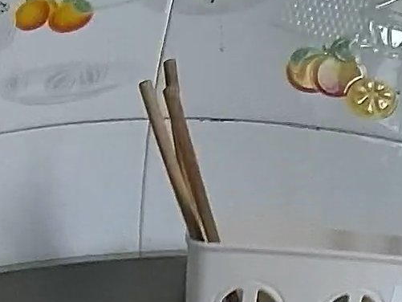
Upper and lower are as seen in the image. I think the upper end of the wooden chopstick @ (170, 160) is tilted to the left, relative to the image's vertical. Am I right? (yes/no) Yes.
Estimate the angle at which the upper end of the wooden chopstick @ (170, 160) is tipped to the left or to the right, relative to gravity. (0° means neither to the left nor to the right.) 24 deg left.
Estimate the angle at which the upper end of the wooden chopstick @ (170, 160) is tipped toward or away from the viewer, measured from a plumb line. 1 deg away.
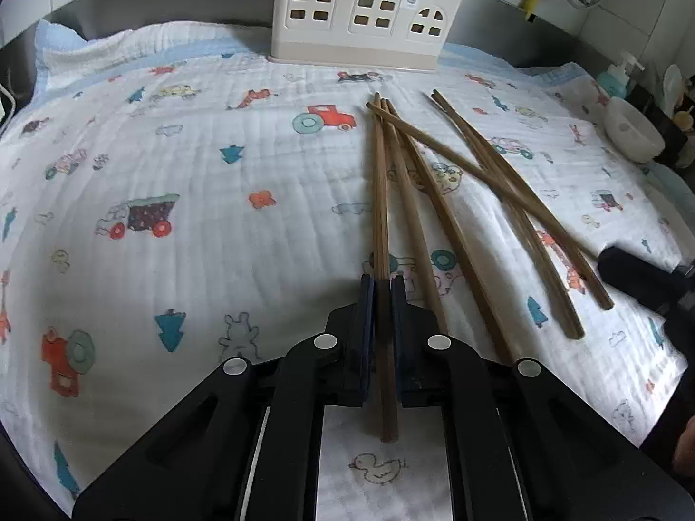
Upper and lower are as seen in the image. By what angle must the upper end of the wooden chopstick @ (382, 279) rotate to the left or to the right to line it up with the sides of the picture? Turn it 2 deg right.
